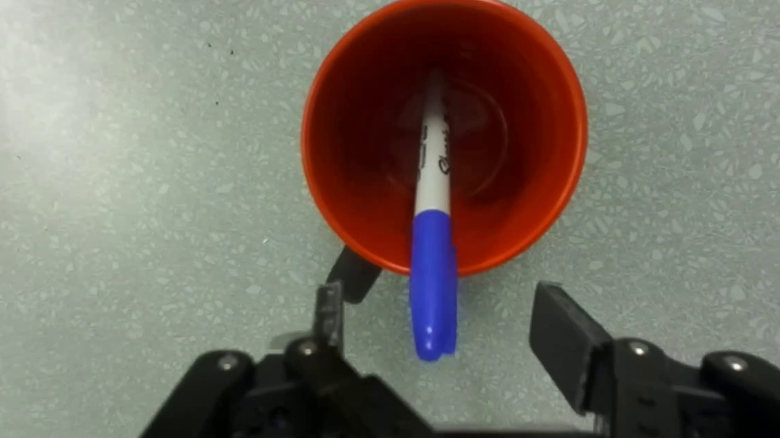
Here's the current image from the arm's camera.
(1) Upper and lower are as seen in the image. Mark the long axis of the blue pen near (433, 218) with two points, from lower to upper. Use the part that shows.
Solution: (431, 360) and (434, 71)
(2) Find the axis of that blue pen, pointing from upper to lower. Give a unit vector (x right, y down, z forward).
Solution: x=-0.06, y=0.77, z=-0.64
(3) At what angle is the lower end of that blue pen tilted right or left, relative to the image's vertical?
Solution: 1 degree left
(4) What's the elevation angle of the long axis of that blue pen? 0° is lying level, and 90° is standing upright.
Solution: 48 degrees
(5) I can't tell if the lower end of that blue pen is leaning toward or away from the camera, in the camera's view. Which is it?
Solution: Toward the camera
